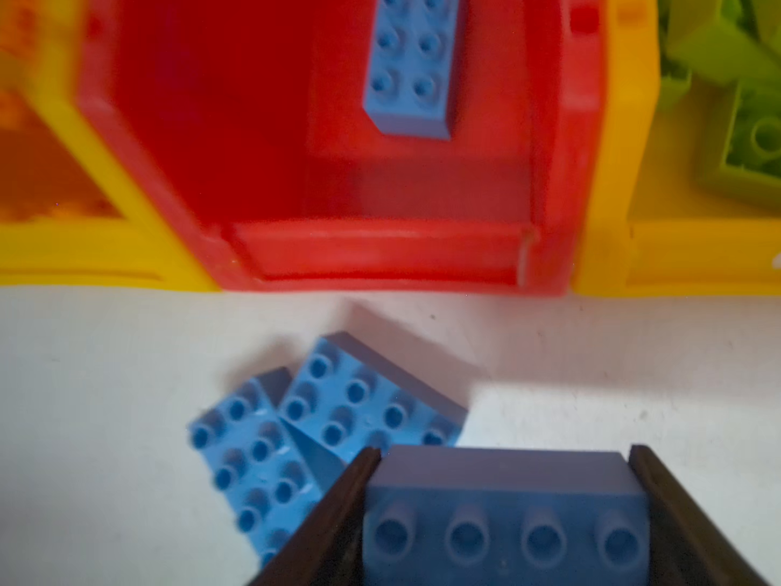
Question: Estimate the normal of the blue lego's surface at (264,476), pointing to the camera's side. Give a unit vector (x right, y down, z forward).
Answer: (-0.30, -0.04, -0.95)

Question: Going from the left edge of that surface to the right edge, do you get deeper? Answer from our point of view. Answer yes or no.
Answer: No

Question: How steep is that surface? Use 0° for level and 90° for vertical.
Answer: 3°

